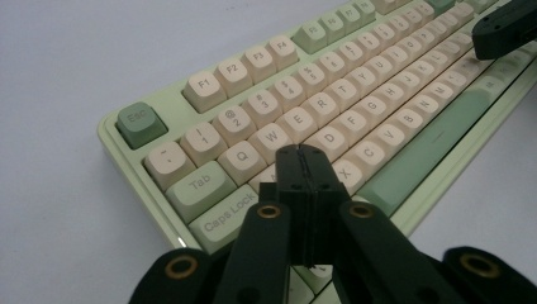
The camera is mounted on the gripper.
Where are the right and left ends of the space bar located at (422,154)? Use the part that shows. (484,92) and (370,206)
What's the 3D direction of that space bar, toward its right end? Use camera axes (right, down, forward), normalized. (0.75, -0.51, 0.41)
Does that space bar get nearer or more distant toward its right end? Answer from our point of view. more distant
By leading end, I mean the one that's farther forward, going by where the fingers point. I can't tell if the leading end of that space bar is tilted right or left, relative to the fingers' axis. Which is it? right
